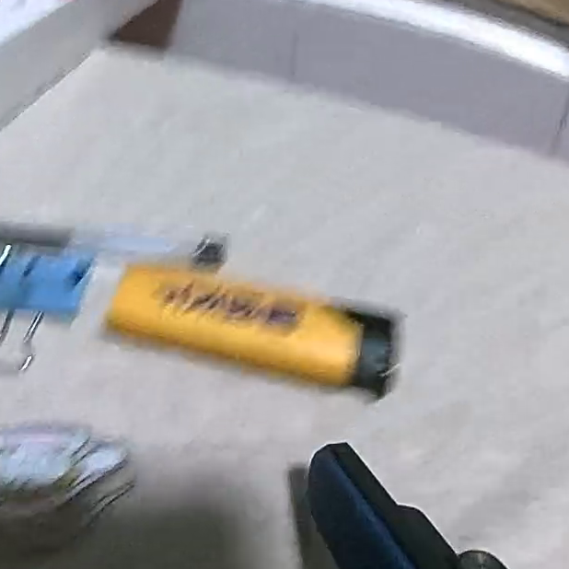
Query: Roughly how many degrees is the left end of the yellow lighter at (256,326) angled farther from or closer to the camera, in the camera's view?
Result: farther by 5 deg
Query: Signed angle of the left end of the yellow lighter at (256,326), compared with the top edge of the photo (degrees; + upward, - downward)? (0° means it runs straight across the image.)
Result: 14
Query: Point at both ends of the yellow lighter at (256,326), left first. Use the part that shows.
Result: (113,291) and (398,360)
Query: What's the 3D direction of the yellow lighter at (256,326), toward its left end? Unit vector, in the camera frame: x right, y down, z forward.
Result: x=-0.97, y=-0.22, z=0.06
